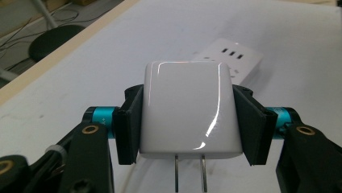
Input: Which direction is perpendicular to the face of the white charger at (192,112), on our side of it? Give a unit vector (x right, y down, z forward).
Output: [-0.05, -0.43, -0.90]
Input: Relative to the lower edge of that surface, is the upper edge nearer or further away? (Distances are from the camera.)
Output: Further away
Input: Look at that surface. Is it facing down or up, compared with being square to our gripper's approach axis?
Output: Up
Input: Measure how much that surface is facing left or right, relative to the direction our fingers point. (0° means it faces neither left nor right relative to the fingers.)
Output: 4 degrees left
